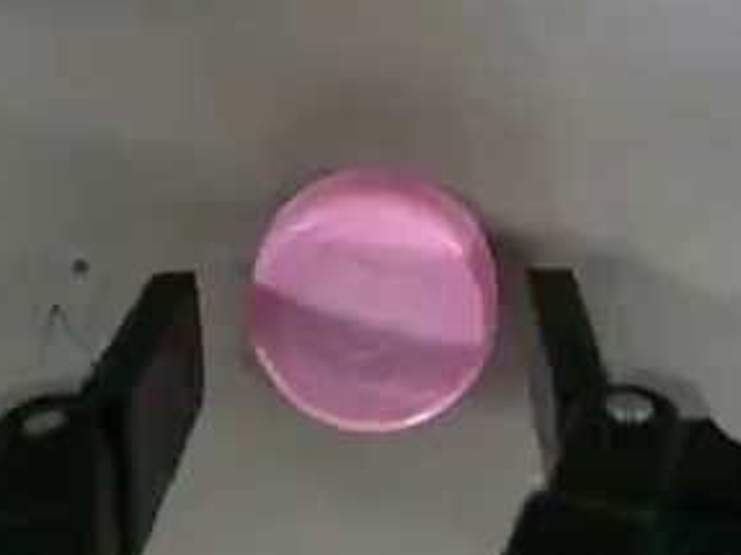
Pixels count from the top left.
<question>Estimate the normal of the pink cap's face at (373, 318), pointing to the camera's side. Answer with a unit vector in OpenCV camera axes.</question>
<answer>[-0.14, 0.35, -0.93]</answer>
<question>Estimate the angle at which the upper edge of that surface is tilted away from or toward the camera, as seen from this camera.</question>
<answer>toward the camera by 23 deg</answer>
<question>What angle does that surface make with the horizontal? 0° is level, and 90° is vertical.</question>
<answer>3 deg</answer>
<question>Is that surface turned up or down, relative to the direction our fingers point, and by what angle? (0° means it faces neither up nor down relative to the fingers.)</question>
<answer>up by 4 deg</answer>
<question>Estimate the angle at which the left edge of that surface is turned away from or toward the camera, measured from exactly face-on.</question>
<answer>away from the camera by 8 deg</answer>
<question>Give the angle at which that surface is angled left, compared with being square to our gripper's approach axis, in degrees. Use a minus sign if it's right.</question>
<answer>5</answer>
